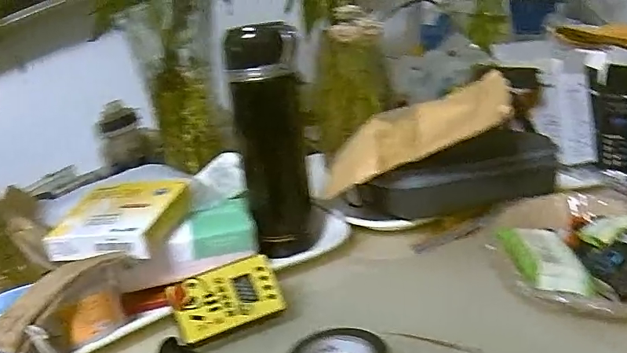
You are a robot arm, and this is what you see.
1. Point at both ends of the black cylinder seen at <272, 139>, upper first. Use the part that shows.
<260, 23> and <286, 256>
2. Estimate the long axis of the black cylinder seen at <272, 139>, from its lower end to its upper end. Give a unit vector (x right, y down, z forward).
(-0.08, -0.95, -0.29)
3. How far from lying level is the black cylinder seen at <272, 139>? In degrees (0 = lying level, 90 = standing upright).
87 deg
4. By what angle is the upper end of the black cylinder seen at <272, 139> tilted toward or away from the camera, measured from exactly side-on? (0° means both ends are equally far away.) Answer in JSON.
{"direction": "toward", "degrees": 13}
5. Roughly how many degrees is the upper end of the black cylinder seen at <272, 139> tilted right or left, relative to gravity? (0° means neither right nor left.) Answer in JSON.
{"direction": "right", "degrees": 3}
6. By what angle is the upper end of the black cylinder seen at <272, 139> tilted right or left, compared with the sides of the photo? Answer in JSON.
{"direction": "left", "degrees": 6}
